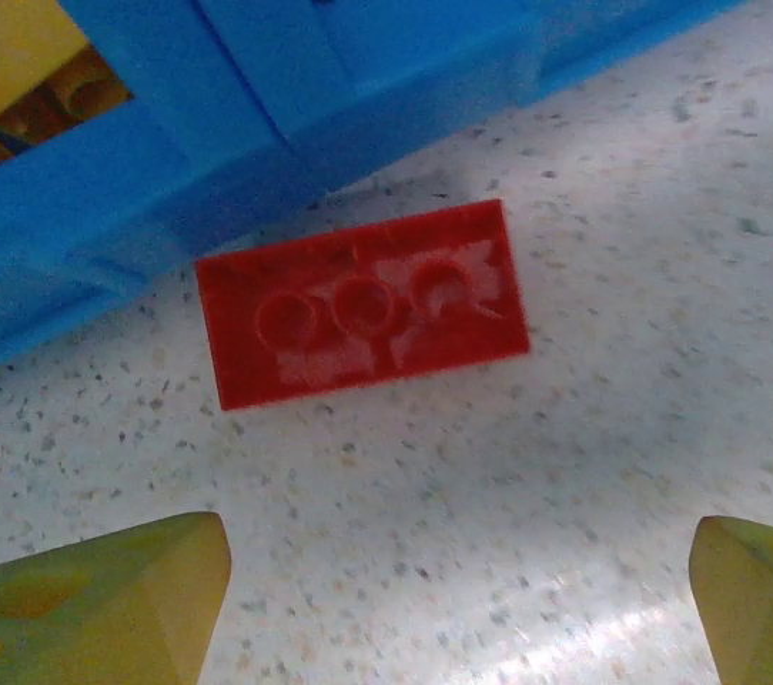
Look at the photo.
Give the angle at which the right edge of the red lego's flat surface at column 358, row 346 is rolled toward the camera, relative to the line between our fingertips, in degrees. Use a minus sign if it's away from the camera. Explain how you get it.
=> Normal (right, down, forward): x=-0.14, y=-0.02, z=-0.99
Line between the fingertips: x=0.99, y=0.00, z=-0.13
Result: 0
